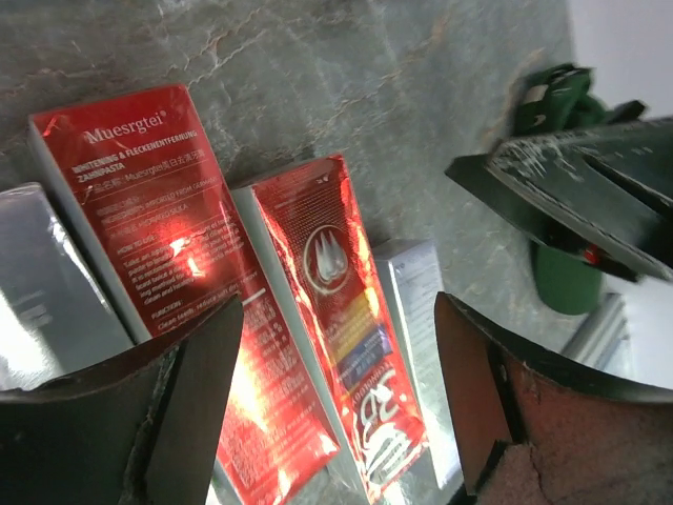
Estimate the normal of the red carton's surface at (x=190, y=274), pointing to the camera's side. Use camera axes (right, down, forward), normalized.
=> (0.62, 0.01, -0.78)
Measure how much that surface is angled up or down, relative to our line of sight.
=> 3 degrees down
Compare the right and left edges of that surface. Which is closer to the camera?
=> the left edge
